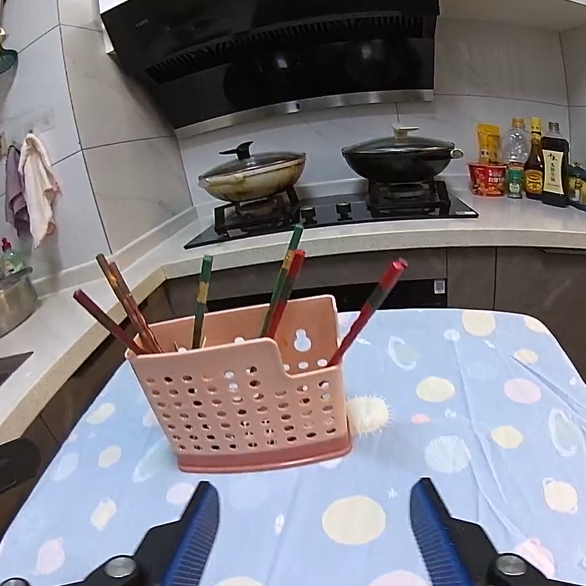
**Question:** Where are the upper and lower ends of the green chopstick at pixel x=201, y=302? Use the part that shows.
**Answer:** x=208, y=255 and x=195, y=349

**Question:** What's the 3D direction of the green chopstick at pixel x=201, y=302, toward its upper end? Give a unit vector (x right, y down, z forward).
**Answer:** [0.26, -0.76, -0.59]

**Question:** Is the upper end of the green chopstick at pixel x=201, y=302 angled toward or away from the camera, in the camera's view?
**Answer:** Toward

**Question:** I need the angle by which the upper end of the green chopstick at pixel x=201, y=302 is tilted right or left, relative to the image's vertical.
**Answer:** Right by 8°

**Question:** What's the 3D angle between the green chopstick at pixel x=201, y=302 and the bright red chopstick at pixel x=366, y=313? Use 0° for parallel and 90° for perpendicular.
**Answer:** 7°

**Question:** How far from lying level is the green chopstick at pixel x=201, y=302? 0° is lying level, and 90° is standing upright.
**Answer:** 61°

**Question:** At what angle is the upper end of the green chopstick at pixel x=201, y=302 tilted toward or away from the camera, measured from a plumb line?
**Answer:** Toward by 23°

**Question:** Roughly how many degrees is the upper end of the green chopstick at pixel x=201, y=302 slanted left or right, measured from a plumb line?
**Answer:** Right by 20°

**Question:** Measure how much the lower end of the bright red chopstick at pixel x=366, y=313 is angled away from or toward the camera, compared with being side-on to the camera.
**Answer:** Away by 41°

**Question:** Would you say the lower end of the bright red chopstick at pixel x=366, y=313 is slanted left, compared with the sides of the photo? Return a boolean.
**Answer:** True

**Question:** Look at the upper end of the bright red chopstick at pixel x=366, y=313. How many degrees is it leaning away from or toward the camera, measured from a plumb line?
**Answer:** Toward by 21°

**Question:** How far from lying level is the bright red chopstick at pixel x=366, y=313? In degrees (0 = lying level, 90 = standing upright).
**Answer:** 55°

